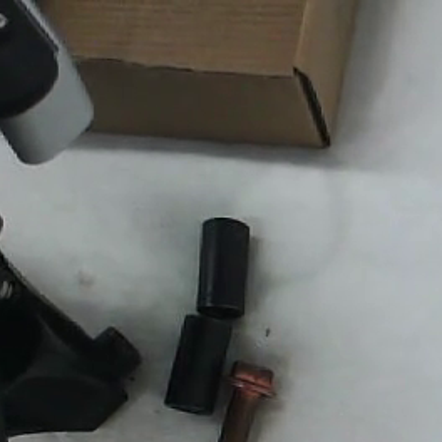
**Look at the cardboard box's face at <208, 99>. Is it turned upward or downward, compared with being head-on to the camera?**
Downward.

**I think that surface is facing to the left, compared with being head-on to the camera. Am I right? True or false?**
True.

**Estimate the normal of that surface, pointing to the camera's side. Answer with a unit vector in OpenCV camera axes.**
x=-0.20, y=0.91, z=-0.37

